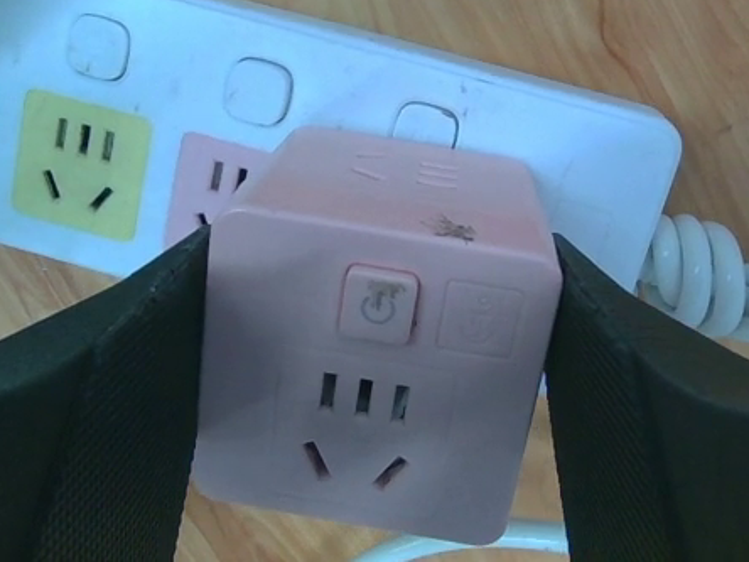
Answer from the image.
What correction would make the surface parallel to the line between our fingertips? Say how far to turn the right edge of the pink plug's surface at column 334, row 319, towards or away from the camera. Turn it away from the camera by 3°
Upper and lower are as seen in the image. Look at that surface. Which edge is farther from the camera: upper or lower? The lower edge
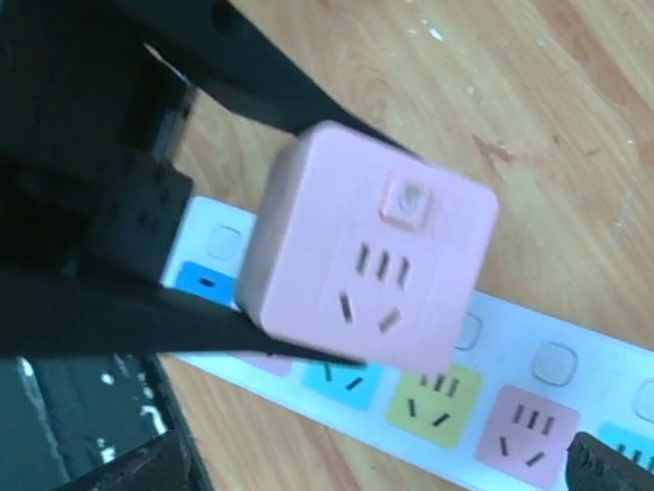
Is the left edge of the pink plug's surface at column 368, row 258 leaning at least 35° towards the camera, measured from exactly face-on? No
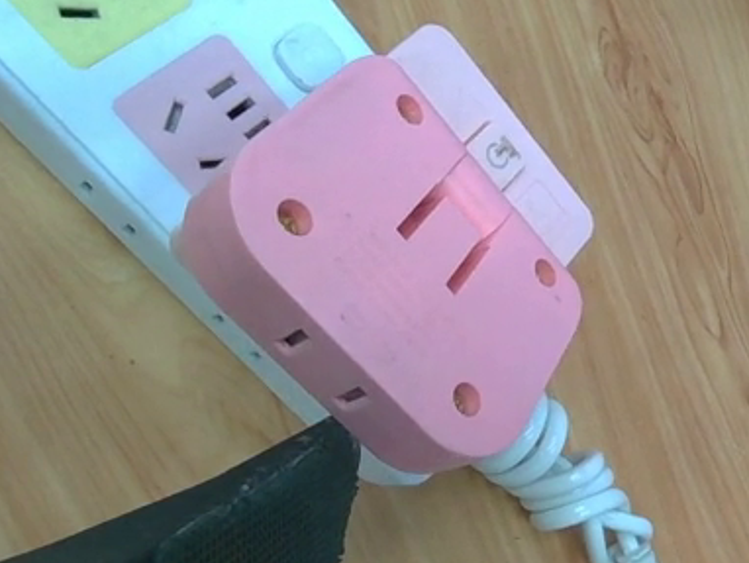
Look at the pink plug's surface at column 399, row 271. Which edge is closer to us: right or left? The left edge
